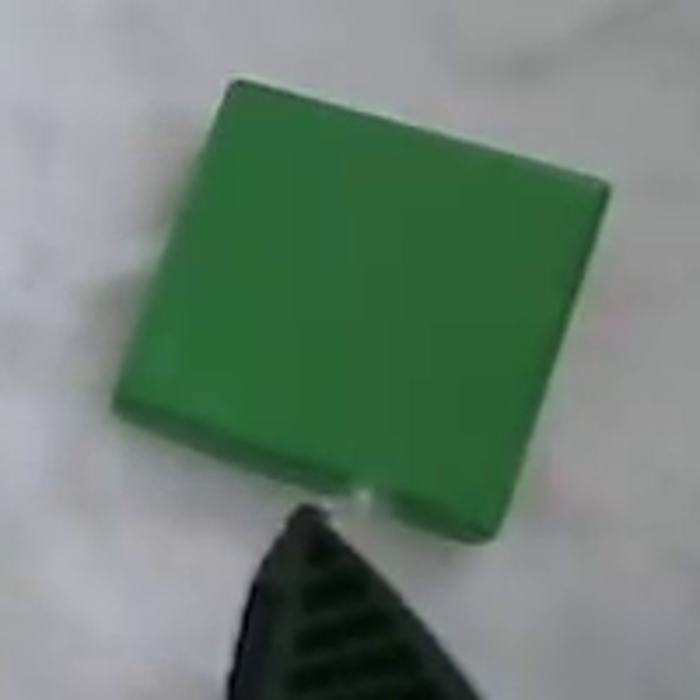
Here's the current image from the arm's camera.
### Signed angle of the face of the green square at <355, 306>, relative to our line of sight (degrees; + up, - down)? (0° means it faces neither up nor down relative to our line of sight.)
16

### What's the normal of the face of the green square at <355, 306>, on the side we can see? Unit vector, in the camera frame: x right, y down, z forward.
x=0.08, y=-0.26, z=-0.96

